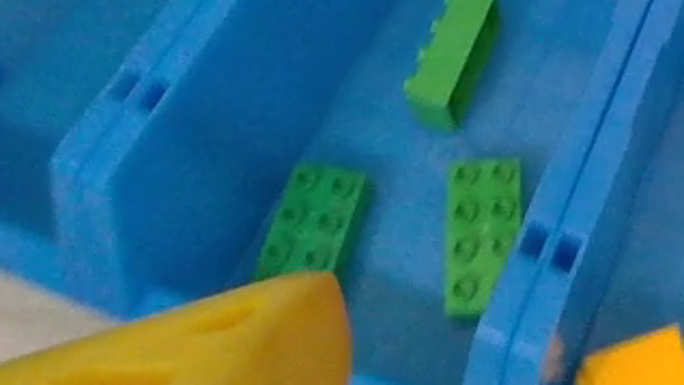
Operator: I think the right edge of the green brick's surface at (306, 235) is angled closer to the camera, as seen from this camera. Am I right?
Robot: yes
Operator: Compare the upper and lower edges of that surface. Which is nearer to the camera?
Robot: lower
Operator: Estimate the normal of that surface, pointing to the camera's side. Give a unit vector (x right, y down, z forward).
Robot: x=-0.20, y=-0.29, z=-0.93
